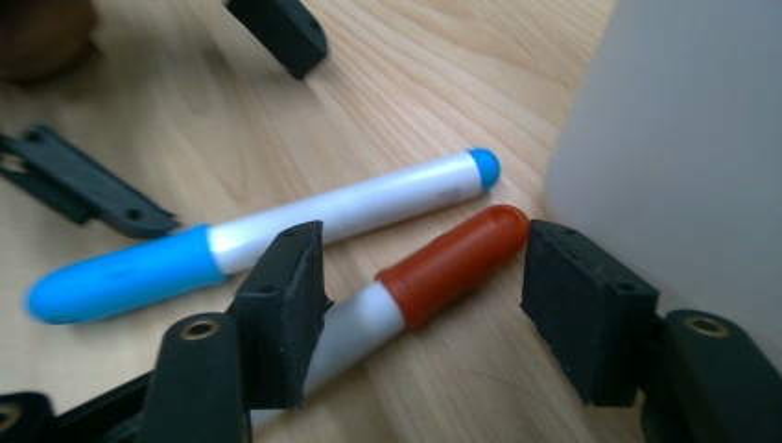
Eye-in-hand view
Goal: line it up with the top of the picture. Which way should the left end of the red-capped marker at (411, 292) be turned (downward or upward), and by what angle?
turn it 34 deg upward
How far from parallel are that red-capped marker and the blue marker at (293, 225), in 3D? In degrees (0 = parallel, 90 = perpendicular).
14 deg
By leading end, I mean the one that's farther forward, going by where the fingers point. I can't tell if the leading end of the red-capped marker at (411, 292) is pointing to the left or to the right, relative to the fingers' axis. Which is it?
to the right
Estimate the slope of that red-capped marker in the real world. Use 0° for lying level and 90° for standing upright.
6 deg
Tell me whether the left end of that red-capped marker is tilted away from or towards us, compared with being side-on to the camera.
towards us
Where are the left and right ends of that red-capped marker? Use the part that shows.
(293, 373) and (524, 214)
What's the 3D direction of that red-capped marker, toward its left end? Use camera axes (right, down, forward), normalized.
(-0.83, 0.52, -0.22)
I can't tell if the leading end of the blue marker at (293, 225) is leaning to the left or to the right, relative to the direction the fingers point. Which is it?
to the right
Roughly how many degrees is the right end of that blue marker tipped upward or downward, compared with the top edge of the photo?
17 deg upward
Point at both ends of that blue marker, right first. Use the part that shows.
(498, 163) and (28, 306)
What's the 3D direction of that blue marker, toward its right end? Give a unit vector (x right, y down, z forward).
(0.93, -0.30, 0.22)
